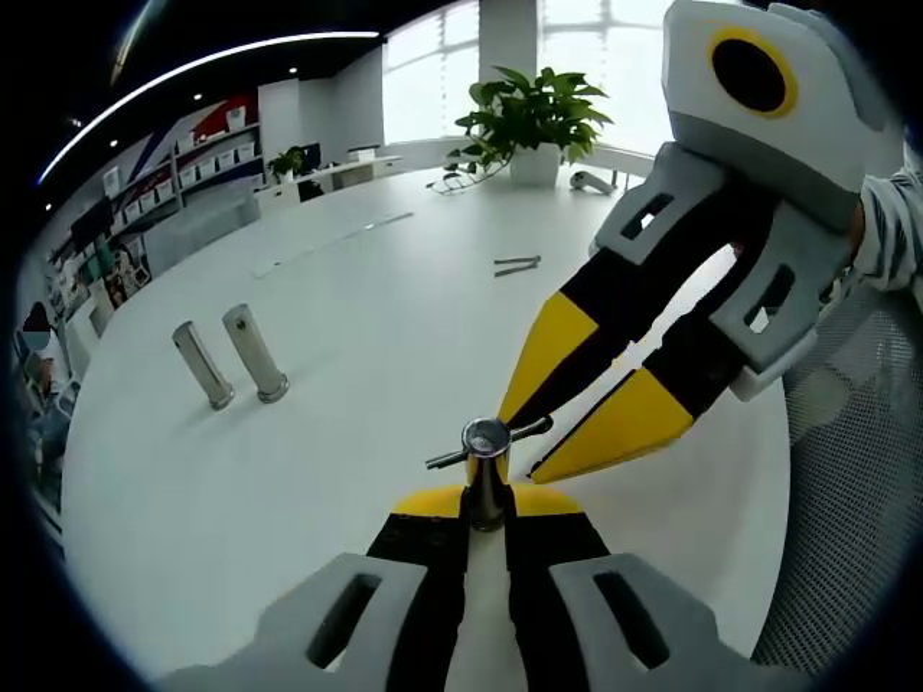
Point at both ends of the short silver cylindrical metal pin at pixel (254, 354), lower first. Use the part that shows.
(278, 399) and (233, 308)
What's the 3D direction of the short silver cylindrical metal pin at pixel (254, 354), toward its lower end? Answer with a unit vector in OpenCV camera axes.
[0.03, 0.78, 0.62]
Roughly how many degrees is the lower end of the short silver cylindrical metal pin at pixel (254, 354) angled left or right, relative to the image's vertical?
27 degrees right
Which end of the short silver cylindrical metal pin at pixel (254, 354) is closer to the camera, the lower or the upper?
upper
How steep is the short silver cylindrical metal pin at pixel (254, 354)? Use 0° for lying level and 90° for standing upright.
89 degrees
